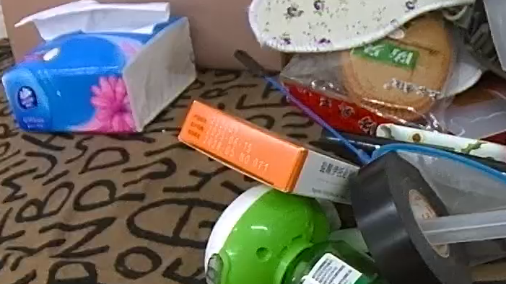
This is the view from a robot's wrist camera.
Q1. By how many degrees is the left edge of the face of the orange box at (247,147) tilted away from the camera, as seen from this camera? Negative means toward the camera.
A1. 32

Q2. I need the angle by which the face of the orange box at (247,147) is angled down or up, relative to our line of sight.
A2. 9 deg up

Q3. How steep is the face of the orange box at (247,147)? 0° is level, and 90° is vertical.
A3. 50 deg

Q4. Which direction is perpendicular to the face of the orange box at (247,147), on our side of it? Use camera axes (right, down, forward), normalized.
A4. (-0.52, -0.15, -0.84)

